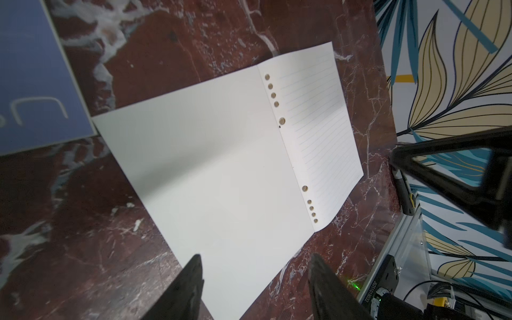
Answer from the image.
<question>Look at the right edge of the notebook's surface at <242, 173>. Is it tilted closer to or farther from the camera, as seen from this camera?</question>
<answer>farther</answer>
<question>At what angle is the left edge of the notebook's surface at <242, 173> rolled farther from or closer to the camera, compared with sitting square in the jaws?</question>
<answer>34 degrees closer</answer>
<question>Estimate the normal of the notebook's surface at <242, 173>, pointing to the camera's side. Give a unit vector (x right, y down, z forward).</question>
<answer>(0.56, 0.01, -0.83)</answer>
